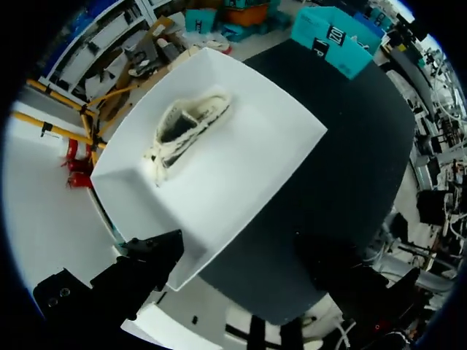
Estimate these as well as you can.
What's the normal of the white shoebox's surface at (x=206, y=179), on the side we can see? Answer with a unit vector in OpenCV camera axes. (0.00, -0.08, -1.00)
